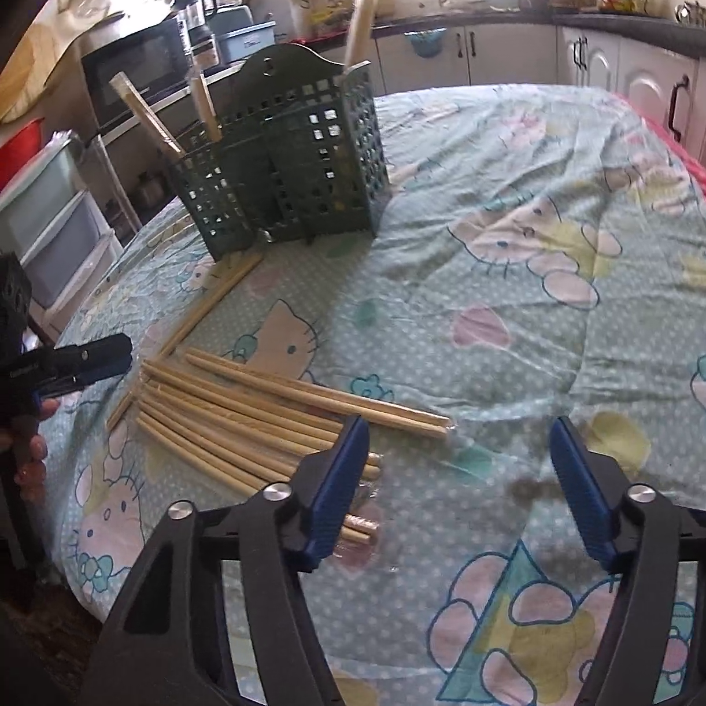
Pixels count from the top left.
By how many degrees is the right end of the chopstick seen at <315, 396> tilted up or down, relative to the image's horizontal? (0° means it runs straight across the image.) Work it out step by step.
Ends: right <450, 428>; left <185, 355>
Result: down by 15 deg
